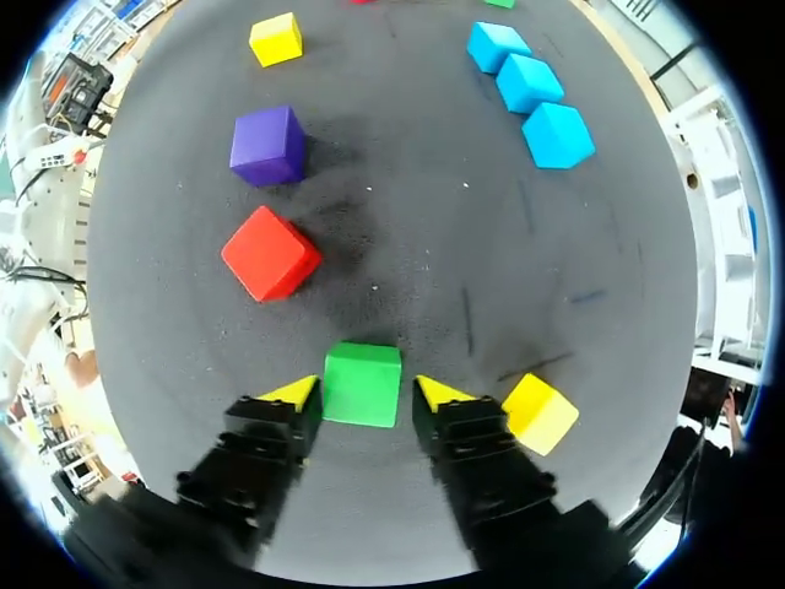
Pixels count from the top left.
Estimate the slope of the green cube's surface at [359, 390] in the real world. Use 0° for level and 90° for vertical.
2 degrees
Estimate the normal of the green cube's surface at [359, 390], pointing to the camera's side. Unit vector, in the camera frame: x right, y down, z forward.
[0.02, 0.03, -1.00]
